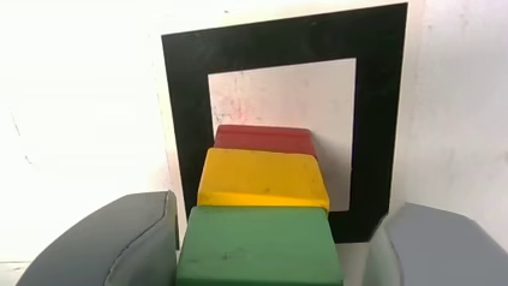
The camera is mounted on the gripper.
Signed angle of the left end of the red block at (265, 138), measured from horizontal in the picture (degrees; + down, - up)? -4
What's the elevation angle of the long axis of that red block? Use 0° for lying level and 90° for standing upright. 2 degrees
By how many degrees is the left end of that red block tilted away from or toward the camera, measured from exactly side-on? toward by 2 degrees
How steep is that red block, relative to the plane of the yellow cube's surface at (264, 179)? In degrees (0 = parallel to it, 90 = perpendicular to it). 1 degree
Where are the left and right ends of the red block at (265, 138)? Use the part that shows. (215, 135) and (318, 142)
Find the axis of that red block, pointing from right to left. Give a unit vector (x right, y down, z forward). (-1.00, -0.09, -0.01)
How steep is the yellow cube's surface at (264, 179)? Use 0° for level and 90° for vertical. 88 degrees
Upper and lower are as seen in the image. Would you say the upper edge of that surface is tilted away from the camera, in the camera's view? yes
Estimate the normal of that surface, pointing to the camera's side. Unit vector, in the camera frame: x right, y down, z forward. (0.07, -0.93, -0.35)
